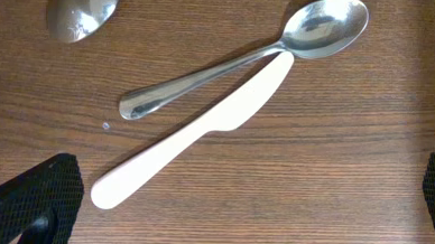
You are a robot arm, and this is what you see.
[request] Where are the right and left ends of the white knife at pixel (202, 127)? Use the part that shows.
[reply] (298, 63) and (92, 200)
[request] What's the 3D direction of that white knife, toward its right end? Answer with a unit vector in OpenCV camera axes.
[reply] [0.83, -0.54, -0.11]
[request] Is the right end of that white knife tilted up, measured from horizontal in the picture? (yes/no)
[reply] yes
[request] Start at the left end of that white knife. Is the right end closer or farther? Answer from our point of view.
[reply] closer
